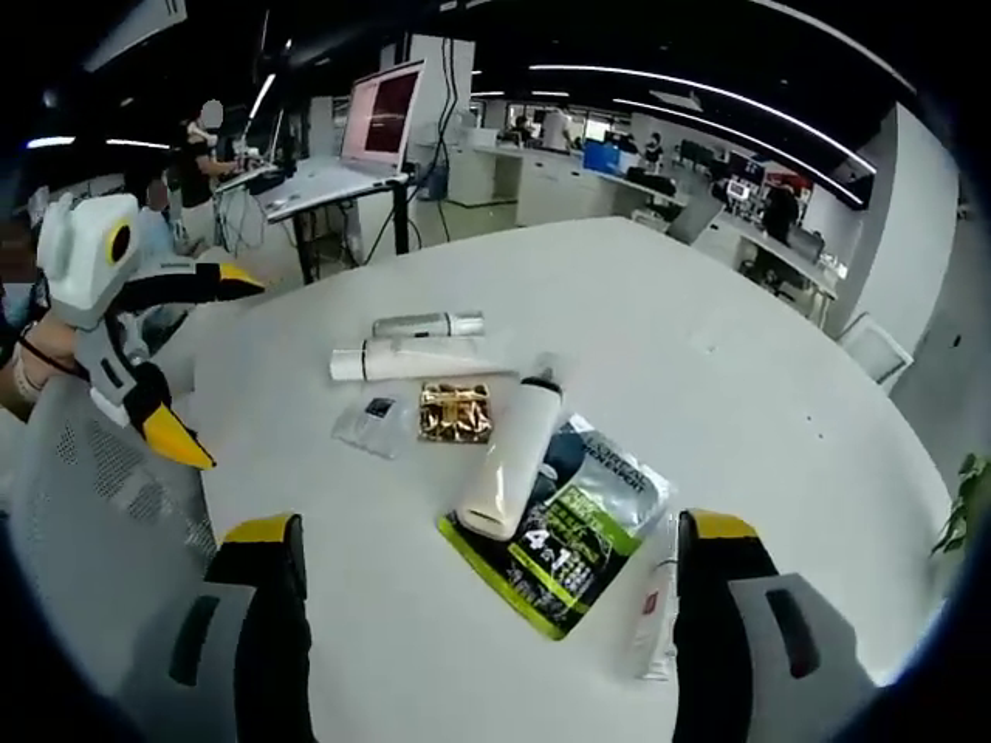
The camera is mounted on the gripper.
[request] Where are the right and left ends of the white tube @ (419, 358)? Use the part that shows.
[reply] (509, 354) and (330, 363)
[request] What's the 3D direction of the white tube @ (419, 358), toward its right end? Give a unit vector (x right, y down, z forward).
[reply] [0.94, -0.05, 0.33]
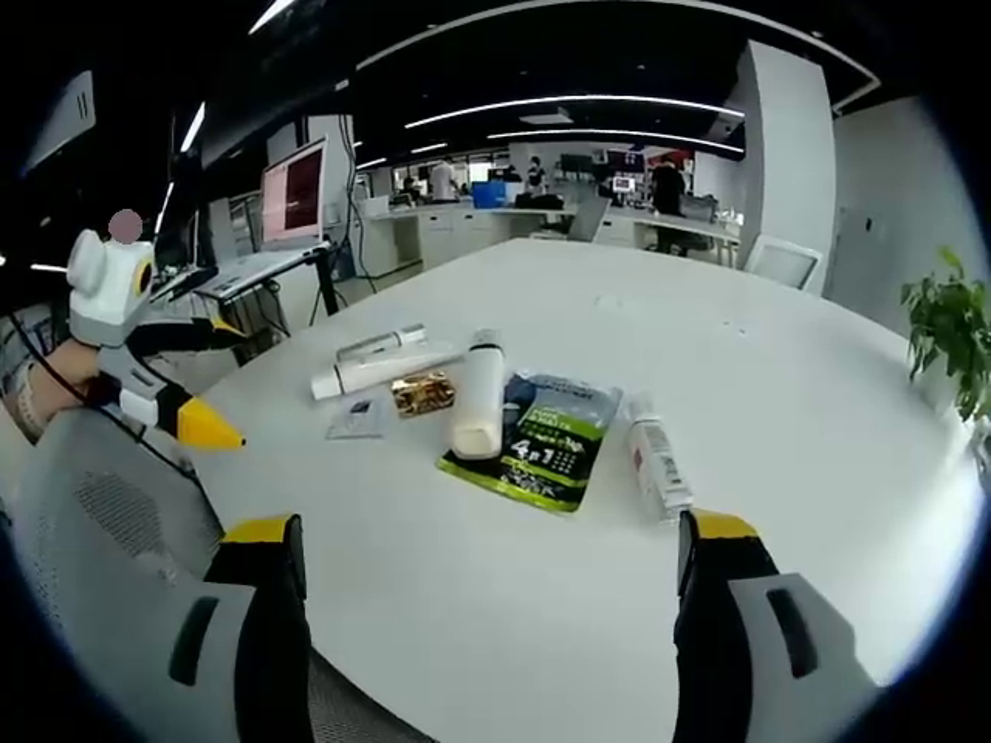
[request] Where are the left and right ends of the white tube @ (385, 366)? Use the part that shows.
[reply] (311, 388) and (460, 345)
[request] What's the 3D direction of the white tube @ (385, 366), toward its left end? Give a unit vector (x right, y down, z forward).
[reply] [-0.82, 0.27, -0.50]
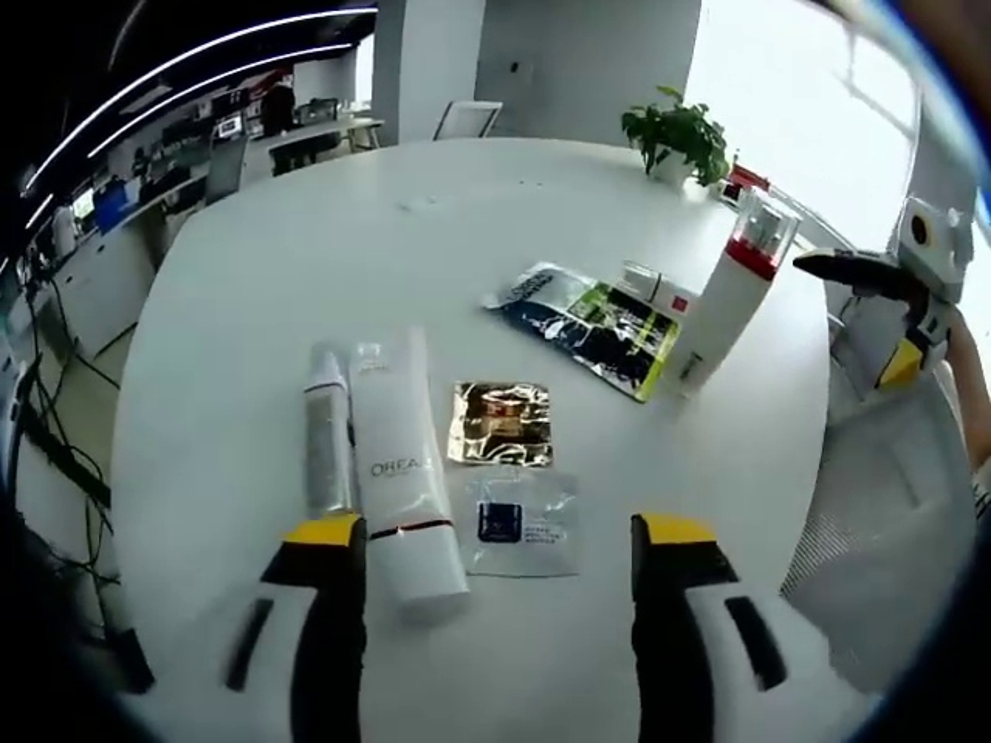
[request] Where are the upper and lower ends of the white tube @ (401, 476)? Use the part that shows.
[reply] (385, 331) and (433, 618)
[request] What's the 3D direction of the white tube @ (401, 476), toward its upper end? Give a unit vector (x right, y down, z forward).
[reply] [-0.29, -0.67, 0.68]
